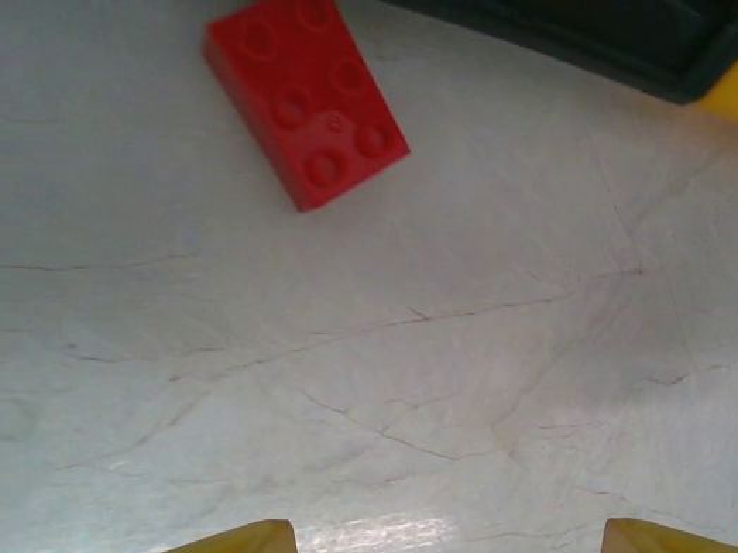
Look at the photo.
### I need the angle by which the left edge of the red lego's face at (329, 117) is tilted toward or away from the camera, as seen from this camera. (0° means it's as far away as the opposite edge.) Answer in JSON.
{"direction": "toward", "degrees": 16}

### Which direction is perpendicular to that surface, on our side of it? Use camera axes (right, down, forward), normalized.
(0.32, 0.06, -0.95)

